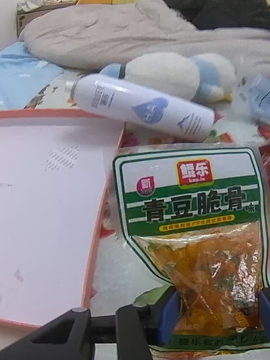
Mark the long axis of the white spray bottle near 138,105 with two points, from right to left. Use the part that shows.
210,130 and 66,85
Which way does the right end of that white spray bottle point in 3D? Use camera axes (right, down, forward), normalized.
[0.96, 0.26, 0.13]
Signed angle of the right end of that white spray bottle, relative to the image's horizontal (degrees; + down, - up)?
17
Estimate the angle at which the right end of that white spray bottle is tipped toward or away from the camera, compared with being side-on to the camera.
Away by 4 degrees.
